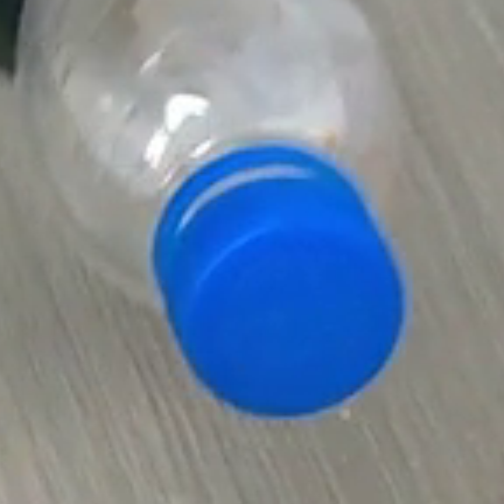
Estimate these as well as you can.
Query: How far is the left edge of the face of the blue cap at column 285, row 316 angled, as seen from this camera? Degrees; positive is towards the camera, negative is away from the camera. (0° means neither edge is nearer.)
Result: 13
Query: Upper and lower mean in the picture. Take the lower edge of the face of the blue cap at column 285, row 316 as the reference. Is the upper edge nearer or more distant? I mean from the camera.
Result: nearer
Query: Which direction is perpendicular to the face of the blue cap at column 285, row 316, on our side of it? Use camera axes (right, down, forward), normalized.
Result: (0.20, 0.30, -0.93)
